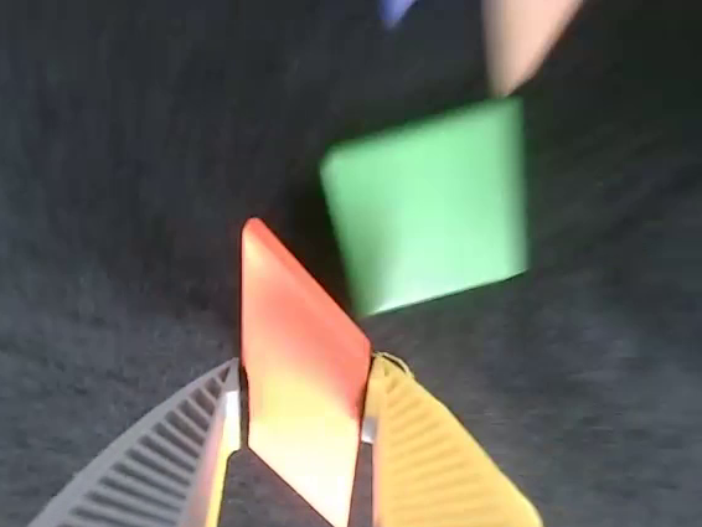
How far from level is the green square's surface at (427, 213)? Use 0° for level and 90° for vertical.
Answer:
1 degree.
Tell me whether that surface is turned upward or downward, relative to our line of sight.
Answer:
Down.
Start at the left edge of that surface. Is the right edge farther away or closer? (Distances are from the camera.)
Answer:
Farther away.
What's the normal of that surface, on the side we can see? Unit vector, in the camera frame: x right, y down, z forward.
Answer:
[0.20, 0.39, -0.90]
